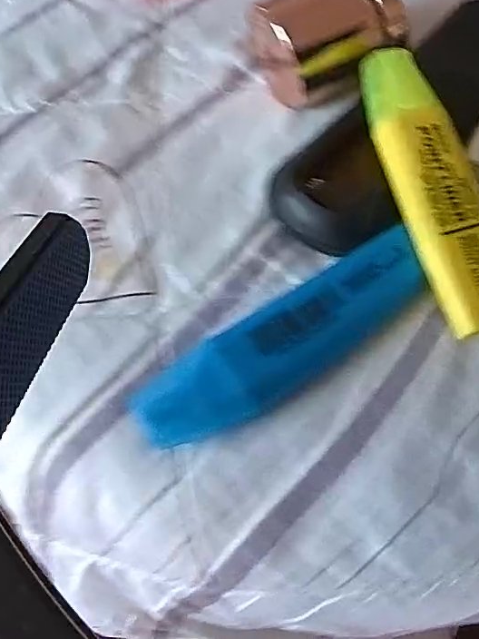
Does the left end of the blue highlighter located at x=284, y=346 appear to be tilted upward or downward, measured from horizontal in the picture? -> downward
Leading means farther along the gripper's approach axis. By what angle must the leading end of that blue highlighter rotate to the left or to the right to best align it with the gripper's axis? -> turn it to the left by 57 degrees
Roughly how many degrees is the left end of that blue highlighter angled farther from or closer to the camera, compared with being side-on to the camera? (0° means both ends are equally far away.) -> closer to the camera by 10 degrees
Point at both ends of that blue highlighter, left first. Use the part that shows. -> x=140, y=427 and x=422, y=252
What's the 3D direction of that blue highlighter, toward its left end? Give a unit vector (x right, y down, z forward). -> (-0.85, 0.52, -0.12)
